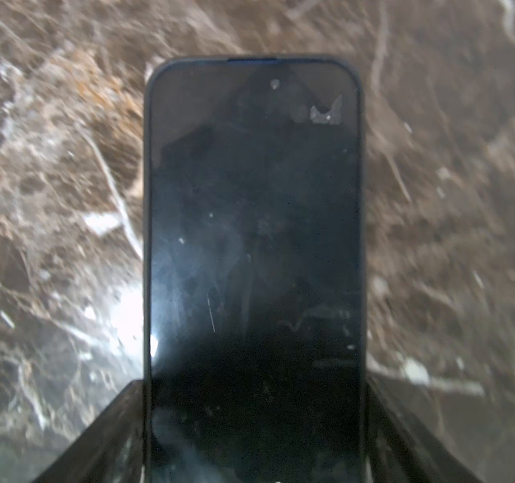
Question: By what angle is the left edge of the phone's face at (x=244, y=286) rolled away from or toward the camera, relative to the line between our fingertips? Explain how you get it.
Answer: Normal (right, down, forward): (0.00, -0.02, -1.00)
Line between the fingertips: (1.00, 0.00, 0.01)
Result: away by 1°

